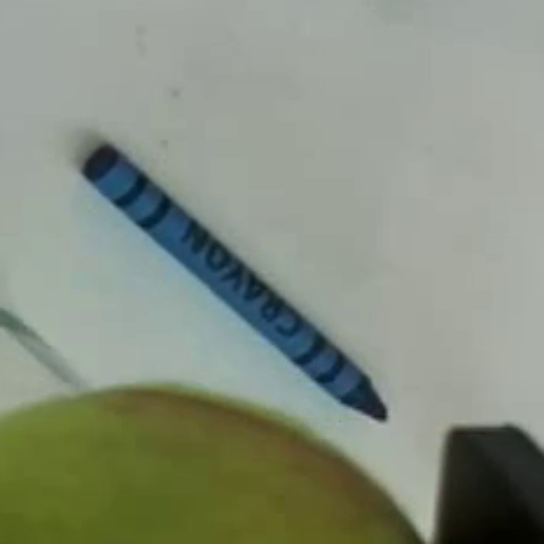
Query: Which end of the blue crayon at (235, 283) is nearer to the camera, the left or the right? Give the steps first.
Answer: Ends: right (383, 419); left (92, 152)
Axis, left to right (right, down, forward): (0.61, 0.59, 0.53)
Result: Left.
